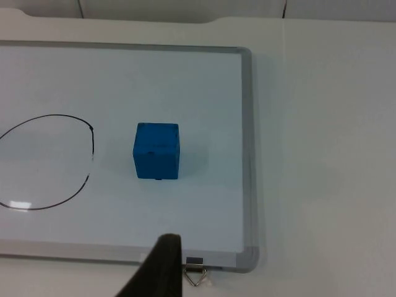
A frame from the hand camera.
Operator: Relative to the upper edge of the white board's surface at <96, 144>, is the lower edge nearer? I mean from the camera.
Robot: Yes
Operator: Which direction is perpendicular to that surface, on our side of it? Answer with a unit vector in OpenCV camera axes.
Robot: x=-0.02, y=-0.66, z=-0.75
